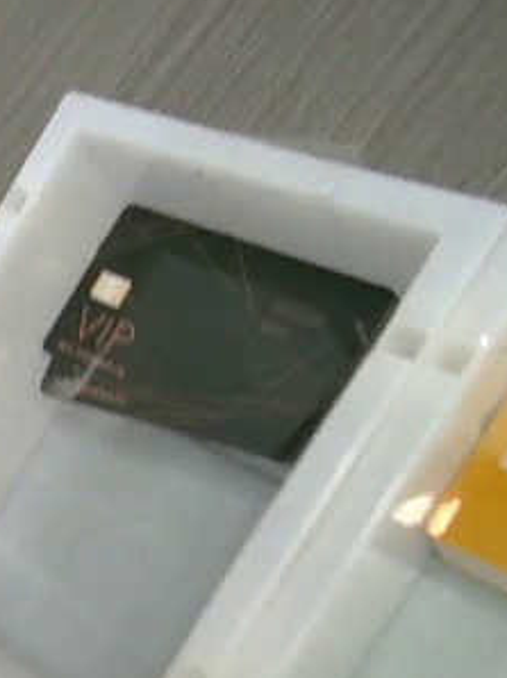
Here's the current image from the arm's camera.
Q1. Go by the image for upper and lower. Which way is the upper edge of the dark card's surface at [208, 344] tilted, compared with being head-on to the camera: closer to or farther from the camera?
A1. farther from the camera

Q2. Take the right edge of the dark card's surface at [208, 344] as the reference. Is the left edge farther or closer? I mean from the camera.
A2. farther

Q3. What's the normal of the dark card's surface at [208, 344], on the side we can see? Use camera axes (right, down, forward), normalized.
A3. (-0.22, -0.37, -0.90)

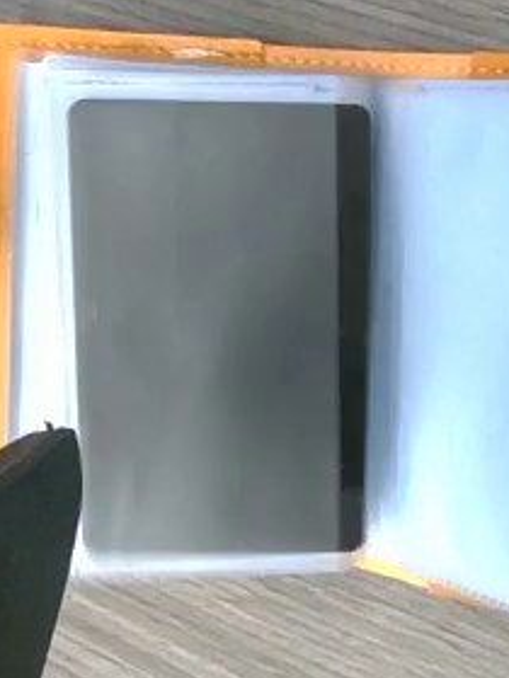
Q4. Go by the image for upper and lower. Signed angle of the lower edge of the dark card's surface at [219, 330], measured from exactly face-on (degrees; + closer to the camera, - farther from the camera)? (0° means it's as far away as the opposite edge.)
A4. -7

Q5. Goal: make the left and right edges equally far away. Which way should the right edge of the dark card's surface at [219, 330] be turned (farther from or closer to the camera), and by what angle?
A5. turn it farther from the camera by 4°

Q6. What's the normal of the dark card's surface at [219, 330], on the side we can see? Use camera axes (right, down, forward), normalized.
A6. (-0.04, 0.13, -0.99)

